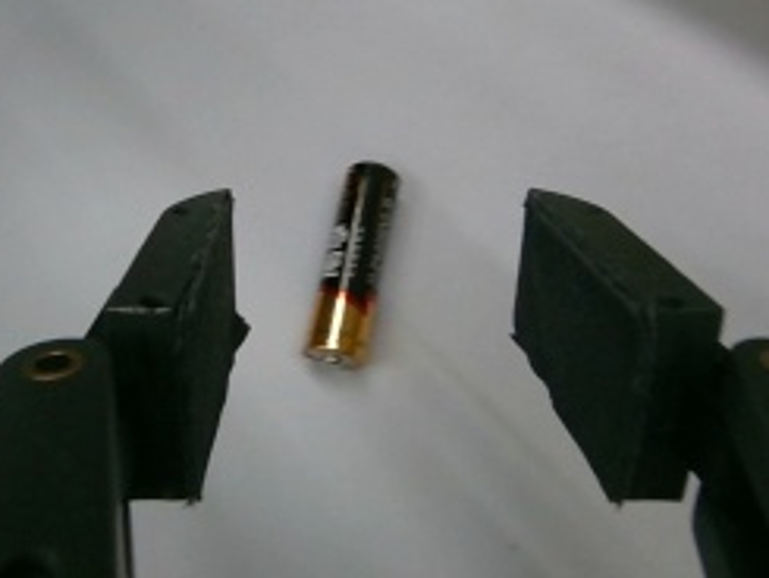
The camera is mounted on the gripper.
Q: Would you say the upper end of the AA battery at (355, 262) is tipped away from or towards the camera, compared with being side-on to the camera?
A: Away from the camera
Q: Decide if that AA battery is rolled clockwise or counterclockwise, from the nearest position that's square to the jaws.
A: Clockwise
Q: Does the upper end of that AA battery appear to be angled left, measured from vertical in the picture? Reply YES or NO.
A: NO
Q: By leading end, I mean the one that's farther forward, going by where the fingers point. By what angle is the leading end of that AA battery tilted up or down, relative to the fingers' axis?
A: 47 degrees up
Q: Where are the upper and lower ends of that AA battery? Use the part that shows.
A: (376, 163) and (334, 364)
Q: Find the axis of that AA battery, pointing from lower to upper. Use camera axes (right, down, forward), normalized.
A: x=0.18, y=-0.93, z=0.31
